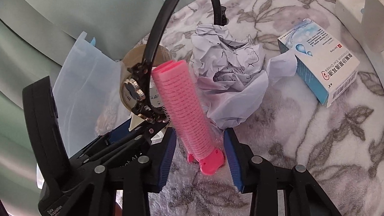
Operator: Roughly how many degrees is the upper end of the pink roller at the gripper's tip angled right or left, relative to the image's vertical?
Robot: 24° left
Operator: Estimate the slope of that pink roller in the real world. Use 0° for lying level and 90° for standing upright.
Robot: 57°
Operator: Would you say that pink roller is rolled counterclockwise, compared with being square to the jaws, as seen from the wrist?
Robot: yes
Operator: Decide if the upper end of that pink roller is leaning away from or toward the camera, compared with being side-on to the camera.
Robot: toward the camera
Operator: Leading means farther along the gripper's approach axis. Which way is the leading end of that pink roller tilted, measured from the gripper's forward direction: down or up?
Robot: down
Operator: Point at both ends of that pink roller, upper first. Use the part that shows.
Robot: column 165, row 62 and column 214, row 173
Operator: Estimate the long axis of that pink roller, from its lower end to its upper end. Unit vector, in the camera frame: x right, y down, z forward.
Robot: x=-0.30, y=-0.76, z=-0.57
